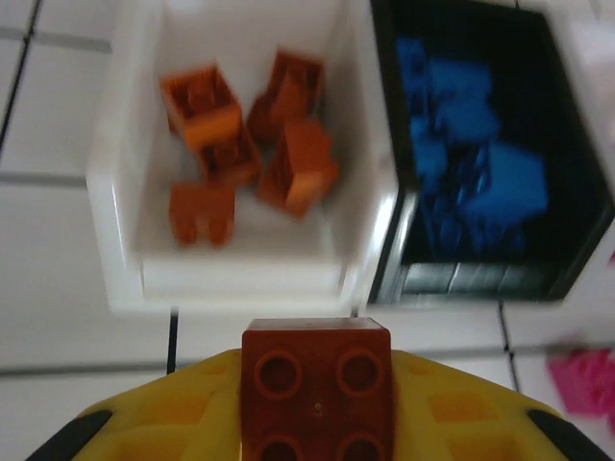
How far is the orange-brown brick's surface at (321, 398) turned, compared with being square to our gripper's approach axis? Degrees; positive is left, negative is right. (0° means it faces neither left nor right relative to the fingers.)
-4

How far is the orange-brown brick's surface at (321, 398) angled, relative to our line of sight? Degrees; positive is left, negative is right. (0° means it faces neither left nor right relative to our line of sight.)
-5

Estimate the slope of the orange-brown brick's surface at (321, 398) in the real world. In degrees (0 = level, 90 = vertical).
16 deg

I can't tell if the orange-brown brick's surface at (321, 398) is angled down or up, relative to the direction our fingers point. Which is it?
Up

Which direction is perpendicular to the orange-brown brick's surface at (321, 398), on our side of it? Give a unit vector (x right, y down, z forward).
(0.05, -0.13, -0.99)

